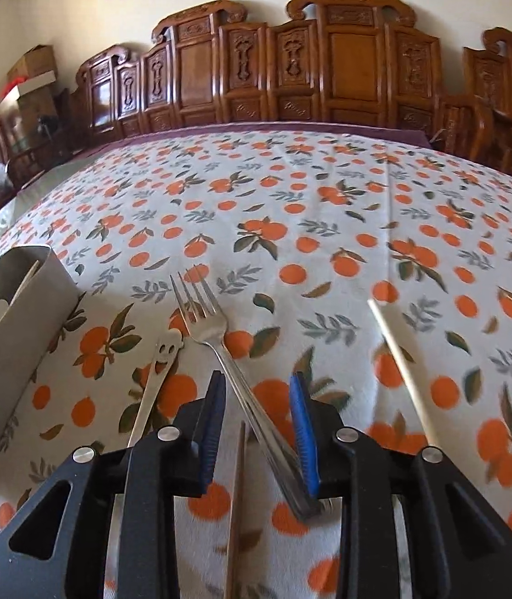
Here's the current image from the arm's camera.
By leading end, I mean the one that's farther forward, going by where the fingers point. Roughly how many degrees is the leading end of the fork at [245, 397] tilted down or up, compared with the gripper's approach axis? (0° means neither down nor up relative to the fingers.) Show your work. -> Ends: upper [181, 270]; lower [317, 518]
Axis, lower to upper (right, down, forward): (-0.45, -0.62, 0.65)
Fingers: (0.00, -0.22, 0.98)
Result: up by 31 degrees
